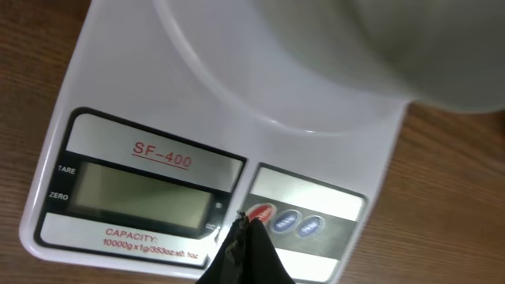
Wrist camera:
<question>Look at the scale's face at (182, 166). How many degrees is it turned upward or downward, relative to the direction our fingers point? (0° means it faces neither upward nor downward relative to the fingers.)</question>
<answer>upward by 15°</answer>
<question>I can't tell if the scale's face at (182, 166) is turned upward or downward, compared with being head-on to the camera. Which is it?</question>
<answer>downward</answer>
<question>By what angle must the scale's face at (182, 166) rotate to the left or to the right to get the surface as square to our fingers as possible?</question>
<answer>turn it to the left by 18°</answer>
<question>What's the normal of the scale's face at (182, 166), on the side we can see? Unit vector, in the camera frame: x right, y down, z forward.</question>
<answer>[0.29, 0.19, -0.94]</answer>
